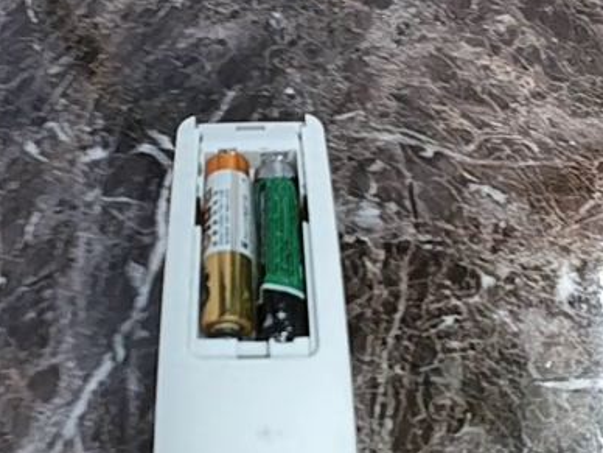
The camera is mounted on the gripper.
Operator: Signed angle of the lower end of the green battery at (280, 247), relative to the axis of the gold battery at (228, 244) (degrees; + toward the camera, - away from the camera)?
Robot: 1
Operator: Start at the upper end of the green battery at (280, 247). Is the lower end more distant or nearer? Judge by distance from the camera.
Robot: nearer
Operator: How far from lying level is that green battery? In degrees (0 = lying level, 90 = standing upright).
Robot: 5 degrees
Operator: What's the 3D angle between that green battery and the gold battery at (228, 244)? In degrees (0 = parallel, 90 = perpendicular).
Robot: 2 degrees
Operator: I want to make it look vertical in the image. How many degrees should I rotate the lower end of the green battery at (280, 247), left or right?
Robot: turn it left by 2 degrees
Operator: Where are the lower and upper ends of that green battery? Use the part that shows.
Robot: (283, 340) and (276, 154)
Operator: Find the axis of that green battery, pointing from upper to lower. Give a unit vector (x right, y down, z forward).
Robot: (0.05, 0.82, -0.57)
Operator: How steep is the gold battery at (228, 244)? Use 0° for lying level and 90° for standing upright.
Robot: 4 degrees
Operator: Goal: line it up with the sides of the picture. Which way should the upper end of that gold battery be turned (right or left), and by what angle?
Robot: turn it right by 1 degree
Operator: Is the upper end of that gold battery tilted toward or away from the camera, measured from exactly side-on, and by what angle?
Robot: away from the camera by 33 degrees
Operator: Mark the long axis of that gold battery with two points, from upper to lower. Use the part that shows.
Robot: (227, 151) and (230, 337)
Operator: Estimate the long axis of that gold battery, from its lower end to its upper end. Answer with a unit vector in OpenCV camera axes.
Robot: (-0.09, -0.83, 0.55)
